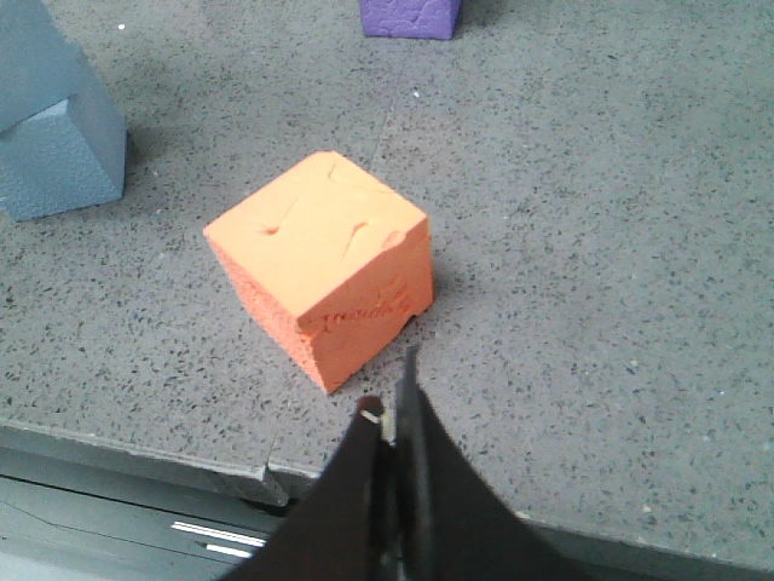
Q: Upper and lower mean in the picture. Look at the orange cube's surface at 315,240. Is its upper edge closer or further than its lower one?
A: Further
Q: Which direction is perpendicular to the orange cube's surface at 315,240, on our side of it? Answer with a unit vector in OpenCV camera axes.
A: (-0.09, -0.58, -0.81)
